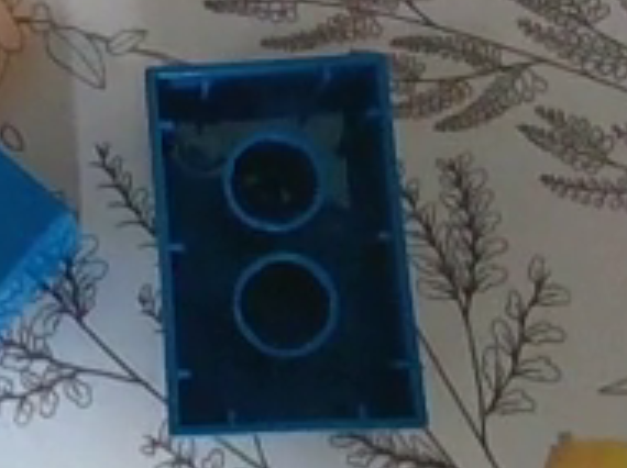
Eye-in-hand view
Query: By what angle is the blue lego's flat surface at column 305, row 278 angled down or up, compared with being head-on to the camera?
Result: 5 deg up
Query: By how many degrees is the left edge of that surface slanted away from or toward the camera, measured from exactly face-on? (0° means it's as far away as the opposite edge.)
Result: 3 deg toward
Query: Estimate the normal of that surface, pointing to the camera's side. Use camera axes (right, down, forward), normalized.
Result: (0.05, -0.12, -0.99)
